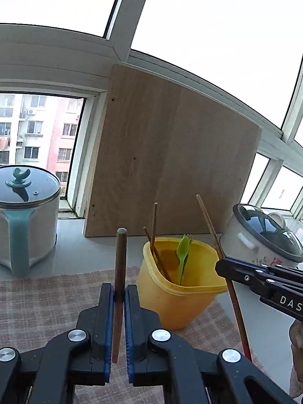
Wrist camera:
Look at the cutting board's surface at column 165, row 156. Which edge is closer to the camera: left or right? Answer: Left
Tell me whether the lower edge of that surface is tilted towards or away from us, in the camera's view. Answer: Away
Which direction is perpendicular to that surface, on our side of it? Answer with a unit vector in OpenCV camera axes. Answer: (0.50, 0.38, -0.78)
